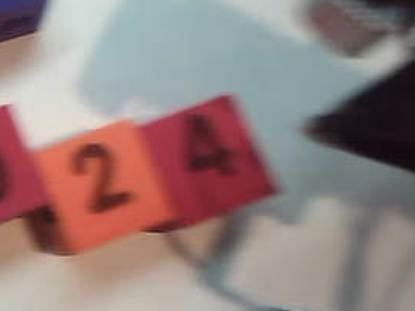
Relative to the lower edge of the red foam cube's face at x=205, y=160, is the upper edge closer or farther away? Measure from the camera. farther away
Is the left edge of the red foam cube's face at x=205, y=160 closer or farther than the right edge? closer
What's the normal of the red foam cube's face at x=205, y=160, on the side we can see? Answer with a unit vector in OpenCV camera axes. (0.33, -0.19, -0.93)
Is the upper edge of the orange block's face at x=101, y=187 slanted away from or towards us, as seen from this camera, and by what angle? 7° away
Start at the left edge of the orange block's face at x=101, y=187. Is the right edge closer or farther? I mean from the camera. farther
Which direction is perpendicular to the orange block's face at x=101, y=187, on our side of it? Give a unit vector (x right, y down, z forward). (0.32, -0.17, -0.93)
